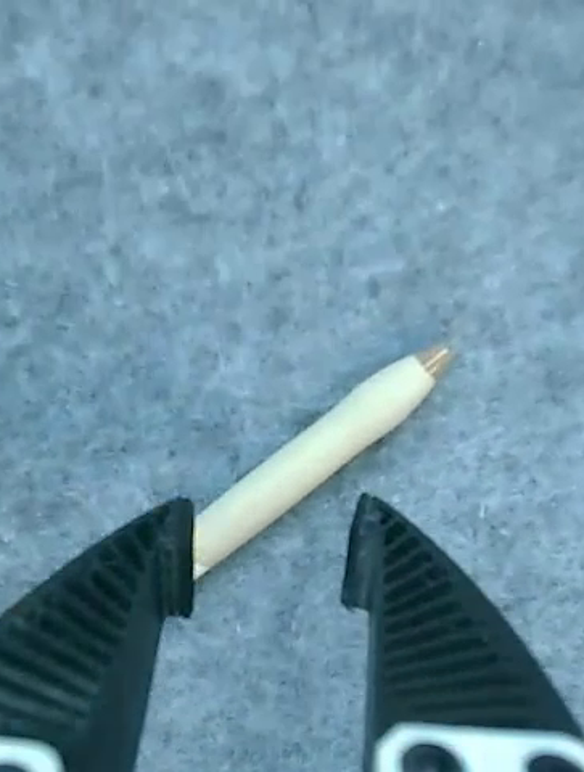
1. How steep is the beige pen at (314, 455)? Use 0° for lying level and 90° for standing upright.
0°
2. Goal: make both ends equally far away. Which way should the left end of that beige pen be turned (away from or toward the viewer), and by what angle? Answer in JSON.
{"turn": "toward", "degrees": 16}
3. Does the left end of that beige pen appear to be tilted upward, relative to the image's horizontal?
No
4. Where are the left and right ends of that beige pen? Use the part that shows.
(182, 561) and (447, 348)
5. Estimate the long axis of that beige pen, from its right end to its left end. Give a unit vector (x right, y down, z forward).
[-0.74, 0.63, 0.22]
